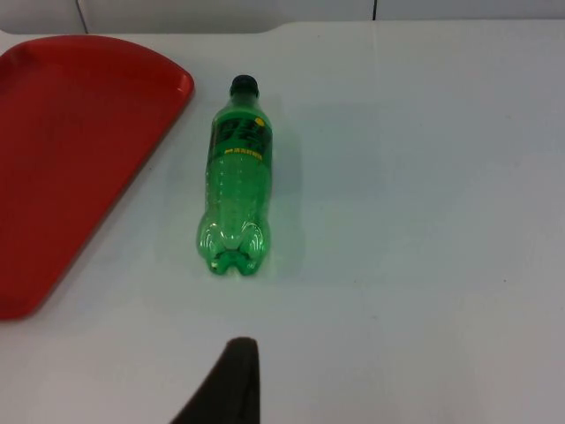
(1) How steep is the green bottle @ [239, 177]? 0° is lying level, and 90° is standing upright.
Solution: 6 degrees.
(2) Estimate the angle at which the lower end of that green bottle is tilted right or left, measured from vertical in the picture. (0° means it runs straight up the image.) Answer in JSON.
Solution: {"direction": "left", "degrees": 4}
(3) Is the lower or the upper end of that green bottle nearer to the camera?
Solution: The lower end.
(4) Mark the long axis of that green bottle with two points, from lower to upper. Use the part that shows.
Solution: [232, 275] and [245, 75]
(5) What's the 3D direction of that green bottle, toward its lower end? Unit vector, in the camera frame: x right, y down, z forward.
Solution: x=-0.01, y=0.82, z=-0.58
